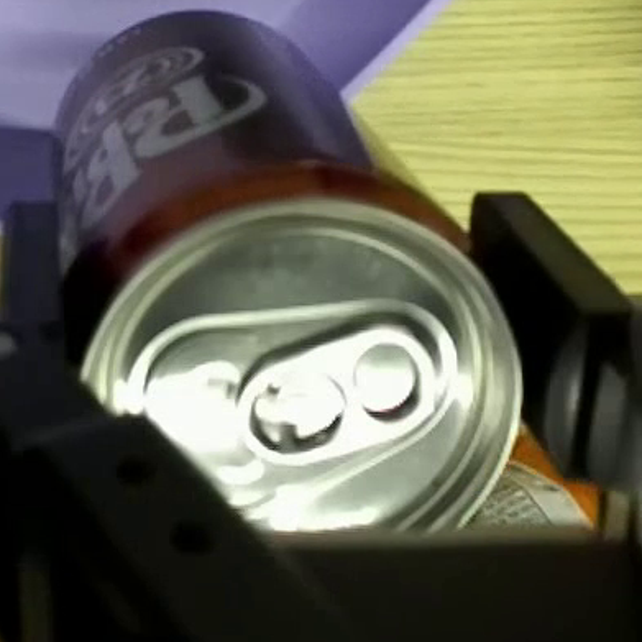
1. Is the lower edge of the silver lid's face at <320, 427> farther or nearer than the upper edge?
farther
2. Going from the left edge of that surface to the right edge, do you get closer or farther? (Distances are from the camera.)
farther
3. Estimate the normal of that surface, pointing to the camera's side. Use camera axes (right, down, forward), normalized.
(0.26, 0.33, -0.91)
